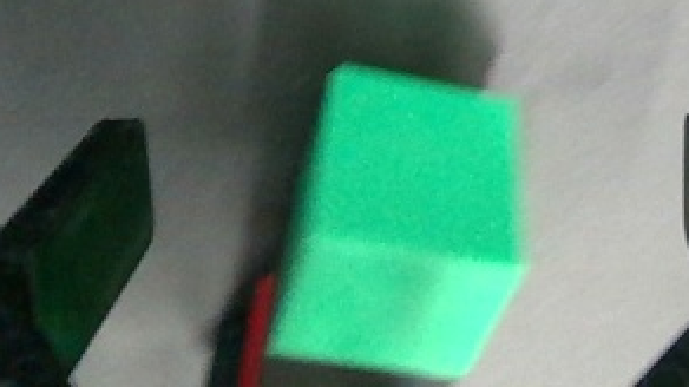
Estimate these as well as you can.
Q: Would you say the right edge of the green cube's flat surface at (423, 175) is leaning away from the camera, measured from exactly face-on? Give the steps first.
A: Normal (right, down, forward): [0.16, -0.57, -0.81]
Result: Yes
